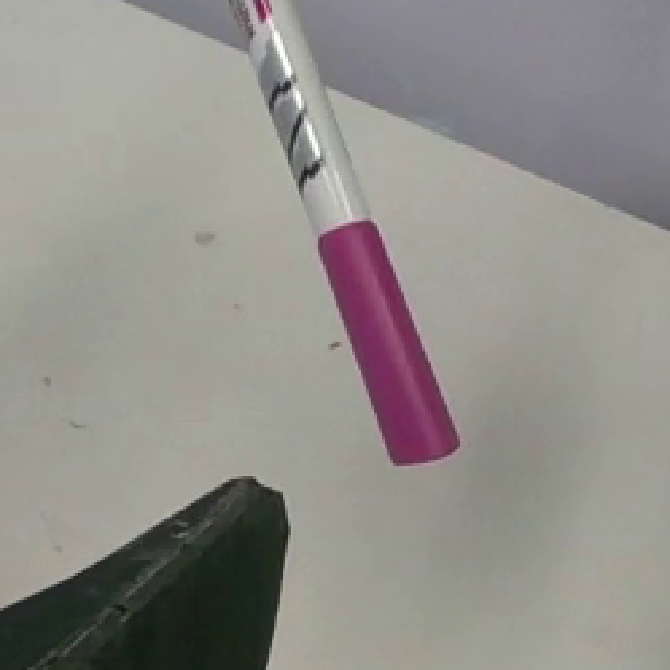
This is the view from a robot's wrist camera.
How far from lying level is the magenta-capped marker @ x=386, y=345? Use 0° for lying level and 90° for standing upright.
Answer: 27°.
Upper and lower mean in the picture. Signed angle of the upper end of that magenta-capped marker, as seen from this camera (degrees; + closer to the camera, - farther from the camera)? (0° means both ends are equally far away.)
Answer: -8
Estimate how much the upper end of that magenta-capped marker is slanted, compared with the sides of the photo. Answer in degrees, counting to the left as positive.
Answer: 19
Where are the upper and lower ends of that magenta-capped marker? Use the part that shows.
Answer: x=344, y=226 and x=428, y=463
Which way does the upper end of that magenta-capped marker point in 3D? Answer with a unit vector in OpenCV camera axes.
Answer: [-0.32, -0.93, 0.16]
